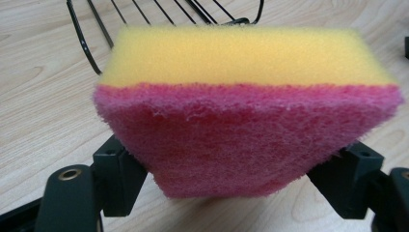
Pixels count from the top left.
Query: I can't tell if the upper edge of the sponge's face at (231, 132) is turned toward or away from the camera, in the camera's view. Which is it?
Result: toward
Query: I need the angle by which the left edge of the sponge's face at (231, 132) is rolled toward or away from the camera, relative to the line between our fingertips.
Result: toward by 1°
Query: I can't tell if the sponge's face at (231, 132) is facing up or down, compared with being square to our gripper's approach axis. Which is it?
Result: down
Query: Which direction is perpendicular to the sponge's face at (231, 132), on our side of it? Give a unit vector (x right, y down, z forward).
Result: (0.02, 0.86, -0.51)
